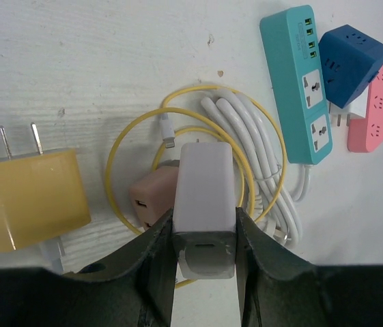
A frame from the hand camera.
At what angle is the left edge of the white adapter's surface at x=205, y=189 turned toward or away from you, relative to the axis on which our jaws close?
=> Away from me by 3°
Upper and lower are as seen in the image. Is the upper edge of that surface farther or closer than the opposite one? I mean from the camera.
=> Farther
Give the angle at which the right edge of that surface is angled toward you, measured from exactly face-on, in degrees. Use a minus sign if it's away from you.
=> 6
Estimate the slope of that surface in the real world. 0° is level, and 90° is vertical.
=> 60°
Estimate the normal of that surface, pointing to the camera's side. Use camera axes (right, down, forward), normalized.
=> [-0.13, -0.62, -0.77]
